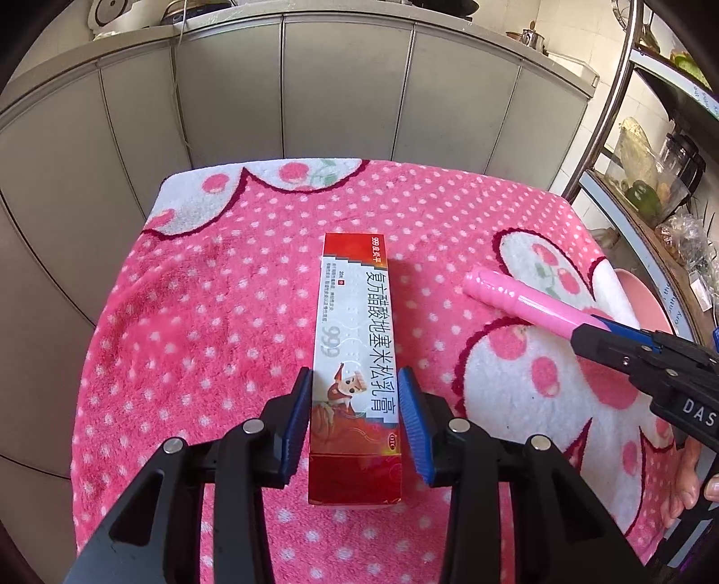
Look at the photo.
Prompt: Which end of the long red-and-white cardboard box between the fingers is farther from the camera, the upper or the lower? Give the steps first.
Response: Ends: upper [351, 232]; lower [356, 505]
Axis, lower to upper (right, down, forward): (-0.03, -0.79, 0.61)
Result: the upper end

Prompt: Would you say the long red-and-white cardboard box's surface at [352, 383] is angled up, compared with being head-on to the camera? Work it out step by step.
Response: Normal (right, down, forward): (0.09, -0.60, -0.79)
Result: yes

